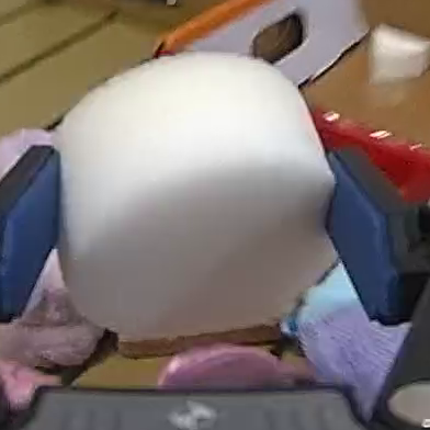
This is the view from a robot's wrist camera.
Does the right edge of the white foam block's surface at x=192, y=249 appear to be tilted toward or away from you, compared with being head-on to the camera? Away.
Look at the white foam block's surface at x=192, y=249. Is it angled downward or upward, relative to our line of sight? Down.
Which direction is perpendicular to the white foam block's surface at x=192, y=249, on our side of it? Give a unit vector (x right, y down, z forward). x=0.18, y=0.70, z=-0.70
